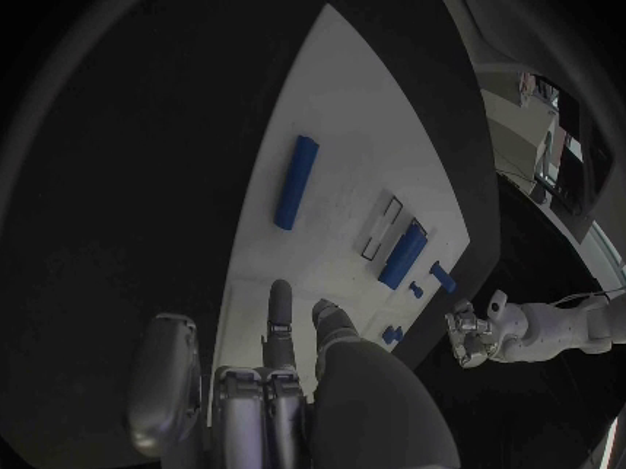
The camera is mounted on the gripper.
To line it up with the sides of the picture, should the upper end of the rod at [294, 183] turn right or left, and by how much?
Turn it 18 degrees left.

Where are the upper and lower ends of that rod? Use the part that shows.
[309, 138] and [281, 228]

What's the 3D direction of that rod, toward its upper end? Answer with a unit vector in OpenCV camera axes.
(0.39, -0.88, -0.26)

